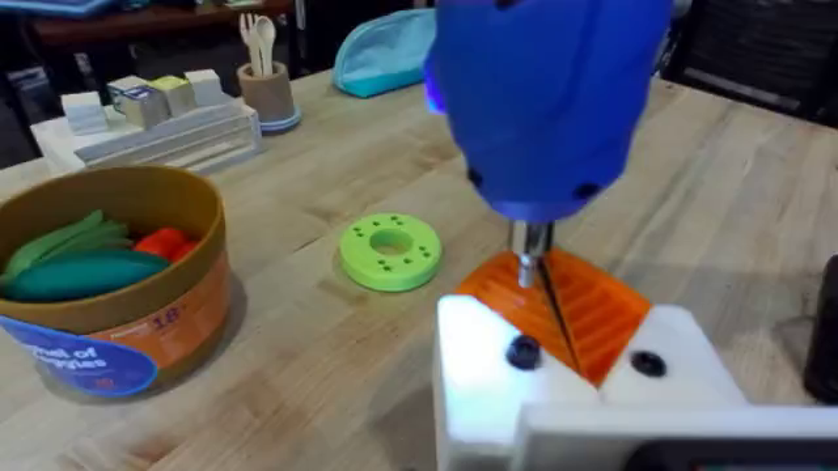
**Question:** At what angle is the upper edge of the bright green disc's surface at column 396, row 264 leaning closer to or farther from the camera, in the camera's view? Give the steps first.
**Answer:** Normal (right, down, forward): [0.07, -0.77, -0.64]
Result: 47° farther from the camera

